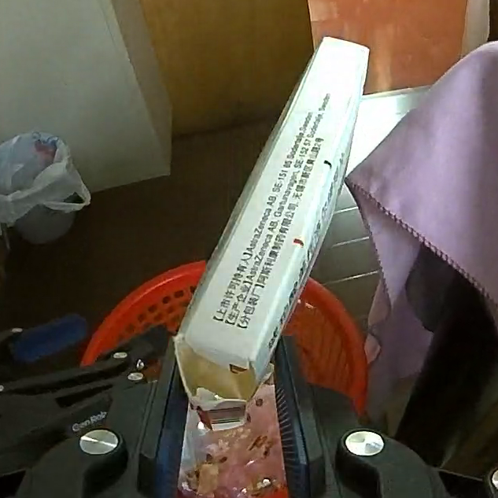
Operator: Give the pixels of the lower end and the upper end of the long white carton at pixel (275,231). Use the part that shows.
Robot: (192,418) and (353,42)
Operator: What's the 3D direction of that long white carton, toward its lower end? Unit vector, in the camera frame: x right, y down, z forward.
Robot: x=-0.36, y=0.78, z=-0.51
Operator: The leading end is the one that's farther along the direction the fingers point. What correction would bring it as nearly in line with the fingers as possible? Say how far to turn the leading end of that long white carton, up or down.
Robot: Turn it down by 41 degrees
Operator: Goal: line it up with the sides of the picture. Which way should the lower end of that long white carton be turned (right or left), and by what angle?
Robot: Turn it right by 23 degrees
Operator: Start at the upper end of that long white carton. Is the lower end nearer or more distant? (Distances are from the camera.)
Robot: Nearer
